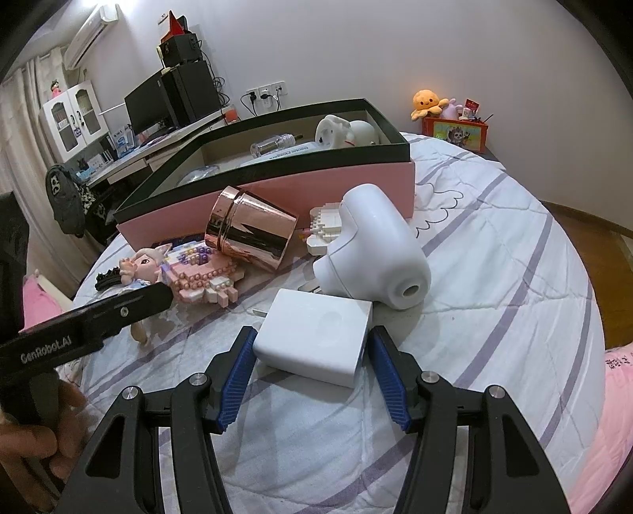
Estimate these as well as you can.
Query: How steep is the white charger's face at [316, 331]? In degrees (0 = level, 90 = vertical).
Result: 1 degree
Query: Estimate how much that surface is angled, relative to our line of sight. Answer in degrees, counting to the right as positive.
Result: -11
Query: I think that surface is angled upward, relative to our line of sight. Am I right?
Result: yes
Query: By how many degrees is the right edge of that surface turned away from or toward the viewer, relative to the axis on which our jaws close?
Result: toward by 11 degrees
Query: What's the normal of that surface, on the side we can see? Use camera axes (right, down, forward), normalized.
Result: (-0.17, -0.70, -0.70)
